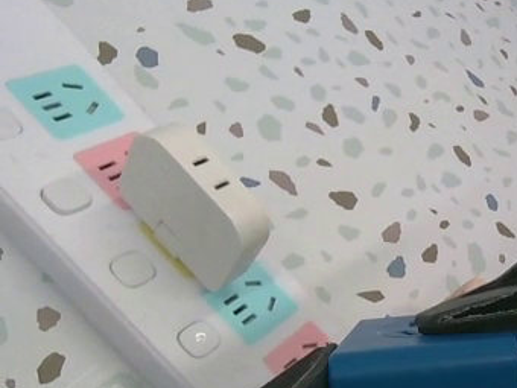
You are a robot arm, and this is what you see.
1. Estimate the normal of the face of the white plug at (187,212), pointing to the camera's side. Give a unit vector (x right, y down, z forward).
(-0.70, 0.40, -0.59)
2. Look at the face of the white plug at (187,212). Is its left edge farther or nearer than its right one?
Farther.
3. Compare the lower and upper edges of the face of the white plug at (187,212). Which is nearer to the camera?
Upper.
